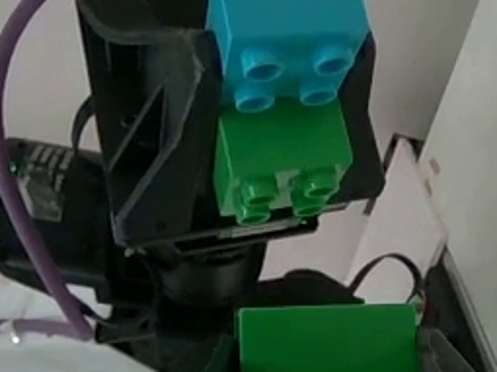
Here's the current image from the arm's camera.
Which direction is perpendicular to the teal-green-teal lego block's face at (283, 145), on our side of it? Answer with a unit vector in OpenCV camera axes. [0.06, -0.21, -0.98]
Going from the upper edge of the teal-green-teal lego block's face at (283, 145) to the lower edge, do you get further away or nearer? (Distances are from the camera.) nearer
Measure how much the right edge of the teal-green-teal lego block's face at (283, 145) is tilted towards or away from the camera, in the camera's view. away by 6 degrees
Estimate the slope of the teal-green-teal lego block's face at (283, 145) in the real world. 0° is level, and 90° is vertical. 85 degrees
